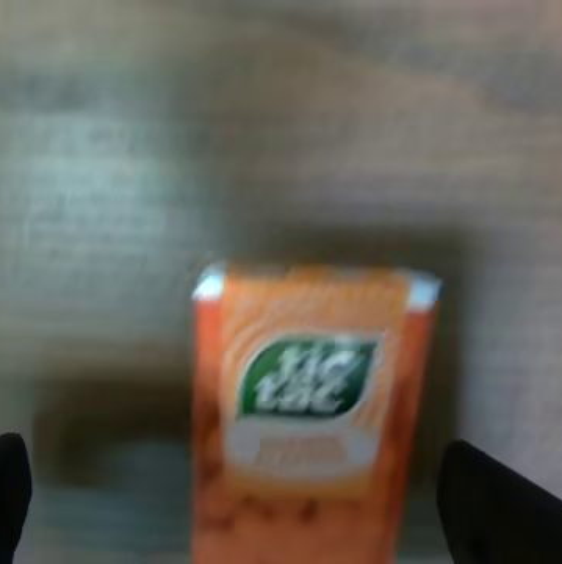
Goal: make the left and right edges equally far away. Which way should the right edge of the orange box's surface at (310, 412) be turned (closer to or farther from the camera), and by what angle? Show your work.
Normal (right, down, forward): x=0.07, y=0.23, z=-0.97
Result: turn it 7° closer to the camera

